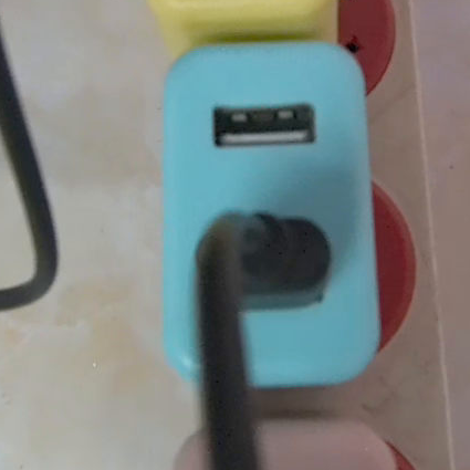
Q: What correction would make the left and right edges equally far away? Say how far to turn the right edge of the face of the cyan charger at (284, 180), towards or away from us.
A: 0°.
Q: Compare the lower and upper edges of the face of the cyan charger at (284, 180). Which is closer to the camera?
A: The lower edge.
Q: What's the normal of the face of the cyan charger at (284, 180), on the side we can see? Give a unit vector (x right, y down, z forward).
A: [-0.06, -0.19, -0.98]
